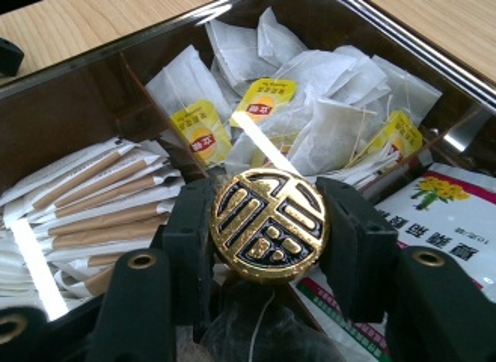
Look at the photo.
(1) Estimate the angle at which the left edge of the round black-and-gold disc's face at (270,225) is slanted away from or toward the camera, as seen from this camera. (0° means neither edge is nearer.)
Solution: 0 degrees
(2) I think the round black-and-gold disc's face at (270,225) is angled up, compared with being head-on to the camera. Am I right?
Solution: yes
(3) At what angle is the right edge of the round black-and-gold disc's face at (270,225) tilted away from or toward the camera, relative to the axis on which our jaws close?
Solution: toward by 5 degrees
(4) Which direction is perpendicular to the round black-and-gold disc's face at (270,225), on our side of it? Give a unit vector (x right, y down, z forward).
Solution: x=-0.05, y=-0.54, z=-0.84
